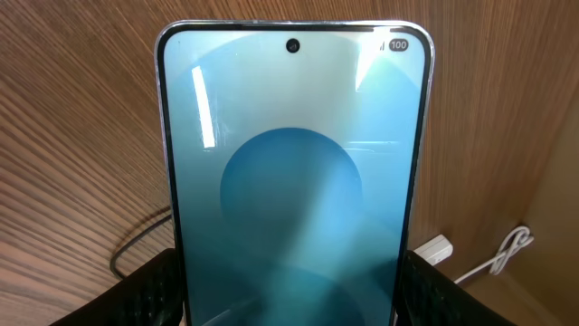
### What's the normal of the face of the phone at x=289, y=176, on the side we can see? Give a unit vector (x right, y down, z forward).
(-0.02, 0.28, -0.96)

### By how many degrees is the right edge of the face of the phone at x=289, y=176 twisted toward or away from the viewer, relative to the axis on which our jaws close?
1° toward the viewer

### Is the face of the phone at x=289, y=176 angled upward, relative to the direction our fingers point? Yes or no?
yes

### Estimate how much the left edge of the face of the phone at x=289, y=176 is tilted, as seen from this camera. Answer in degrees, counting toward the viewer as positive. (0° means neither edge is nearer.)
-1

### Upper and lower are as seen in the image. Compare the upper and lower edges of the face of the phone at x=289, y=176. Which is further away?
the lower edge

